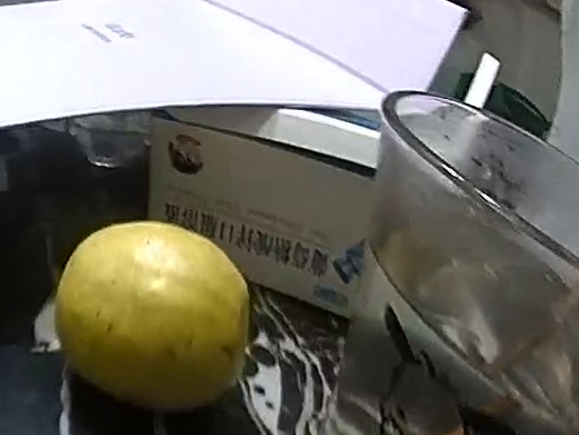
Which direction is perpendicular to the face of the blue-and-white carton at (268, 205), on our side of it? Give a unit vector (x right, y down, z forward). x=-0.15, y=0.37, z=-0.92
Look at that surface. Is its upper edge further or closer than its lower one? closer
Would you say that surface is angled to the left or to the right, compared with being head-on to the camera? left
